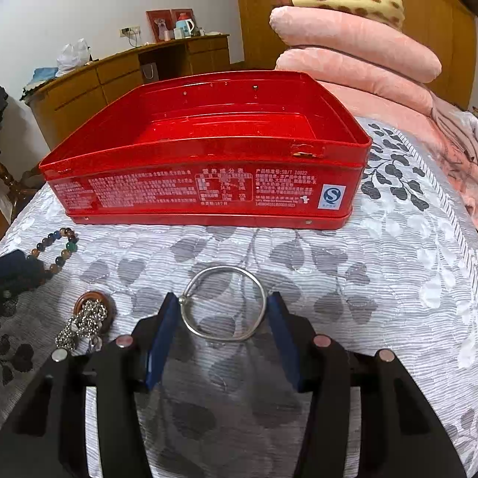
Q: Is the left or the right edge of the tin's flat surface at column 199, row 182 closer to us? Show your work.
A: Normal (right, down, forward): (-0.08, 0.77, -0.63)
Result: the right edge
